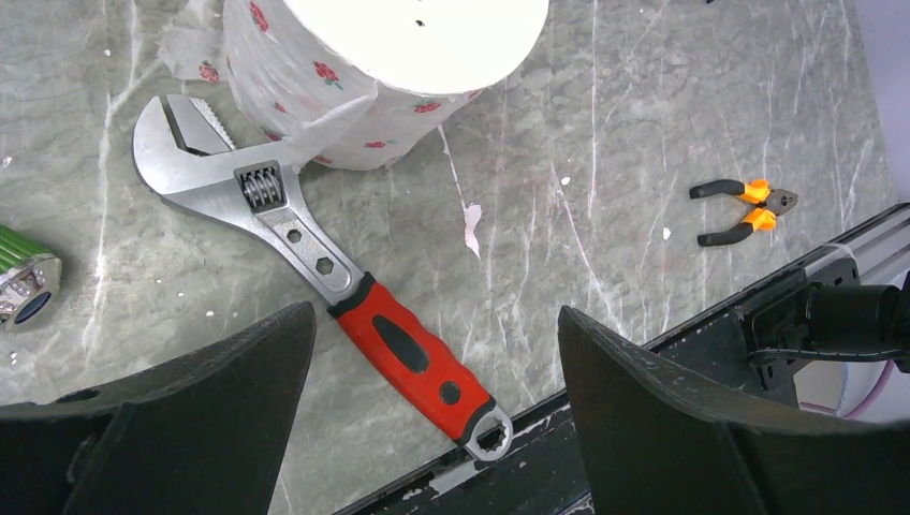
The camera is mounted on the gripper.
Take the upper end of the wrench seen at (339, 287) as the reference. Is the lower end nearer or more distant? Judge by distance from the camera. more distant
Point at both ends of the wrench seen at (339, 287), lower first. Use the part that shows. (505, 453) and (153, 98)
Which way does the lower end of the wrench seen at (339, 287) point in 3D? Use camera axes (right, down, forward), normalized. [0.64, 0.72, 0.25]
